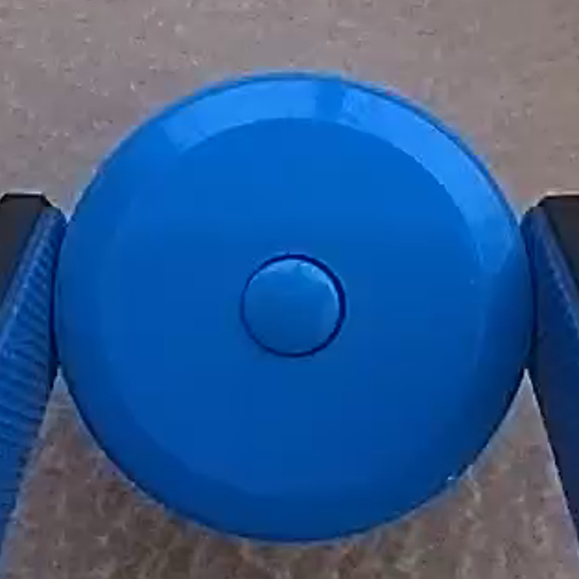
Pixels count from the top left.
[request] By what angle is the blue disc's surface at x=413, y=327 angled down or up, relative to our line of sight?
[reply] 3 degrees down.
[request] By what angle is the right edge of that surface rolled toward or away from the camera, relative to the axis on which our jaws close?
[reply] 3 degrees toward.
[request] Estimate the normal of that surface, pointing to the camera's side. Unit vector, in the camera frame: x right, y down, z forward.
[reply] [-0.04, 0.01, -1.00]
